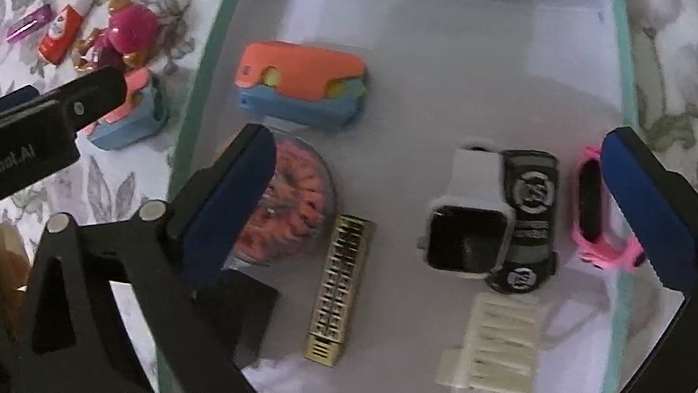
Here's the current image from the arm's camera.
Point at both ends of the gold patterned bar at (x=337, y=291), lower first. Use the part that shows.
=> (x=319, y=364) and (x=357, y=216)
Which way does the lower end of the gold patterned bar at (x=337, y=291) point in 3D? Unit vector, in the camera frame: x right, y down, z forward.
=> (-0.27, 0.96, 0.00)
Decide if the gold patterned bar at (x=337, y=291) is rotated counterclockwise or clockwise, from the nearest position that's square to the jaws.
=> Clockwise
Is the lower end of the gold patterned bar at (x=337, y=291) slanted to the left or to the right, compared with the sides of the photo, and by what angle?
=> To the left by 14 degrees
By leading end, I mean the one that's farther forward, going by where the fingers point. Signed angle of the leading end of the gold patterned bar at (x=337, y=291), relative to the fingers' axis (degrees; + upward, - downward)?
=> 45
